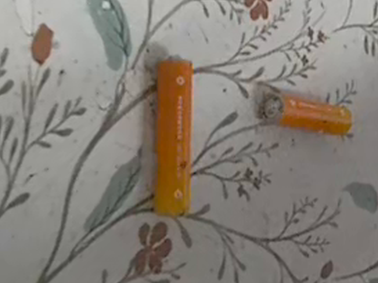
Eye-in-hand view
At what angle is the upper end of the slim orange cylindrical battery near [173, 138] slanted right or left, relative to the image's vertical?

0 degrees.

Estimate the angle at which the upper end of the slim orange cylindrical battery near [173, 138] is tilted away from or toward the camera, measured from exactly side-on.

1 degree away from the camera.

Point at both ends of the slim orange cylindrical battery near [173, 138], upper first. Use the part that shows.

[174, 60] and [173, 216]

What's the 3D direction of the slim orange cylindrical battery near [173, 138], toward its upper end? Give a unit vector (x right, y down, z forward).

x=0.01, y=-1.00, z=0.01

